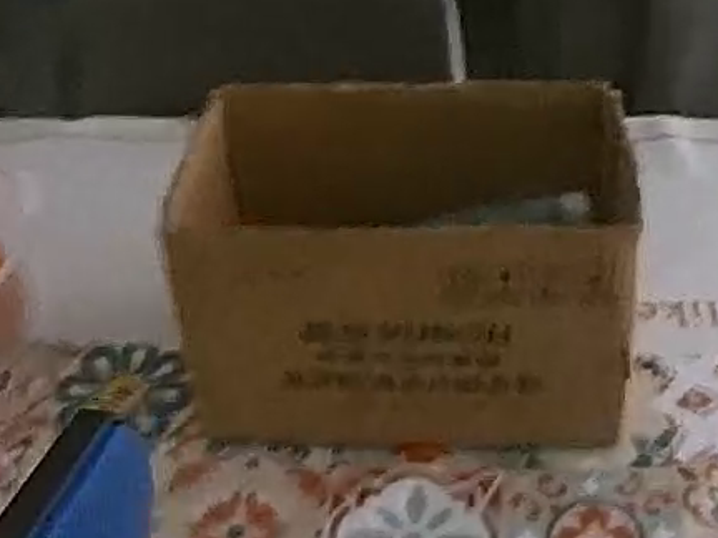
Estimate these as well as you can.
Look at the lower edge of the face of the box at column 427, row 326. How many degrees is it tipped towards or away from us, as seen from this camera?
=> Away by 41 degrees
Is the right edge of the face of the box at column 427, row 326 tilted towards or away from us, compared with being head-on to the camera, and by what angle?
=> Towards by 5 degrees
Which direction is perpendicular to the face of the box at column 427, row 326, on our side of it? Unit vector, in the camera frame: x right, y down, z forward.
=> (-0.12, 0.62, -0.78)
